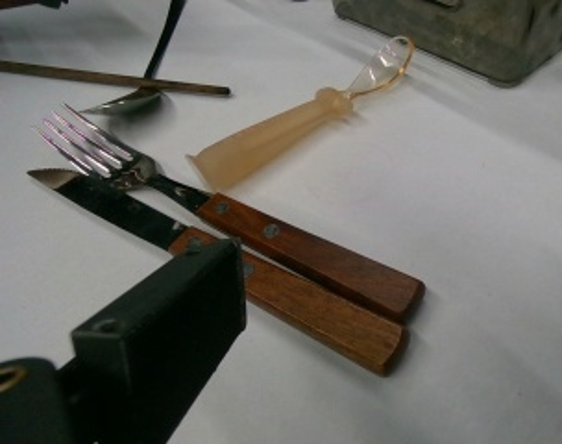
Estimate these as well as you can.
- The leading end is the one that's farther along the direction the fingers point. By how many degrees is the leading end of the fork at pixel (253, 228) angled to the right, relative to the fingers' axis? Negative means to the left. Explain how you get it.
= Ends: left (38, 124); right (417, 308)
Axis, right to left (right, down, forward): (-0.71, -0.33, 0.62)
Fingers: (0.25, -0.31, 0.92)
Result: -59
